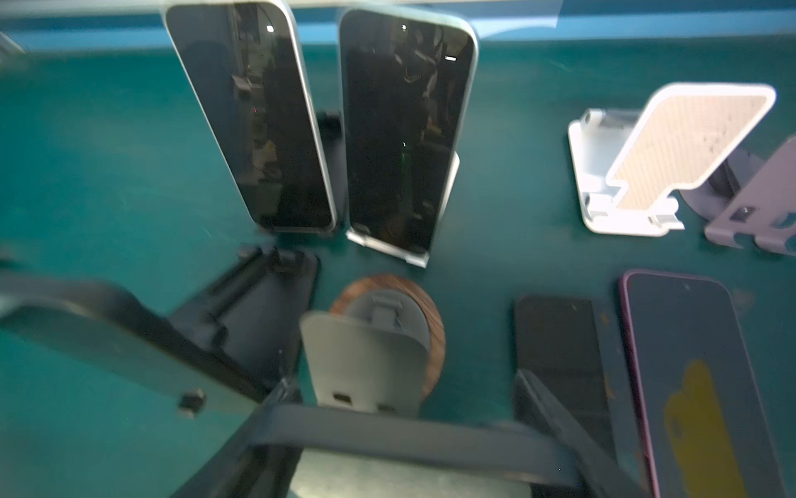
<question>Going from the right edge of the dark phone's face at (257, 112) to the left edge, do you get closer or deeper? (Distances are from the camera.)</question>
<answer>Deeper.</answer>
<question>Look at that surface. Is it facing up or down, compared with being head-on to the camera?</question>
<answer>Down.</answer>
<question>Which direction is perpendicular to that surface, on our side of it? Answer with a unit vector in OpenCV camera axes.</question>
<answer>[-0.07, 0.69, -0.72]</answer>
